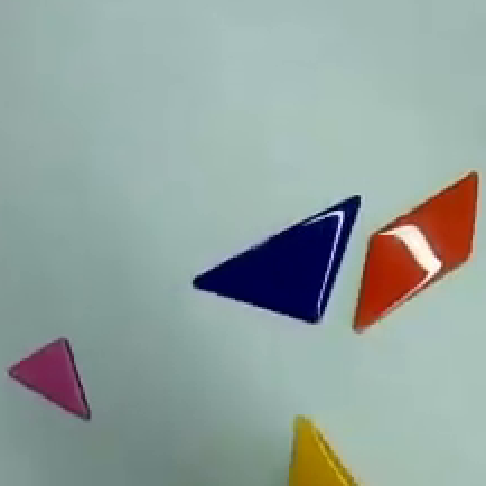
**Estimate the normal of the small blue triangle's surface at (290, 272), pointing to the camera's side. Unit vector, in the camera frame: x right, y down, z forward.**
(-0.23, -0.34, -0.91)

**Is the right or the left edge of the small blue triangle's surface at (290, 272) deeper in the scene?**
Left

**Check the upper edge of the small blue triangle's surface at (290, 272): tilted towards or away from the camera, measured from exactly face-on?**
Away

